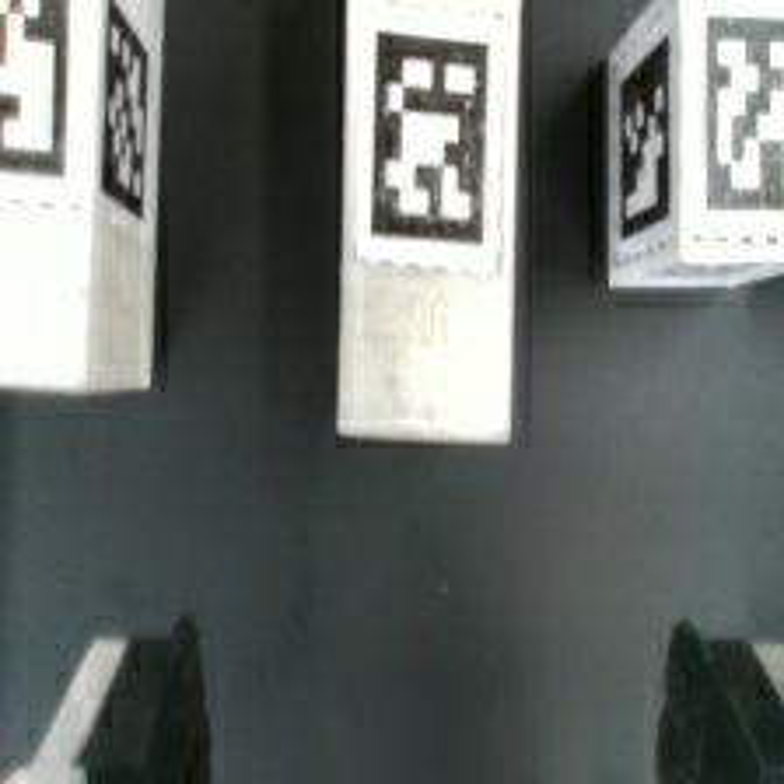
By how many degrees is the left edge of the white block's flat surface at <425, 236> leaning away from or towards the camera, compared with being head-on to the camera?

7 deg towards the camera.

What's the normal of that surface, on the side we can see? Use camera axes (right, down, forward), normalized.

x=0.06, y=0.02, z=-1.00

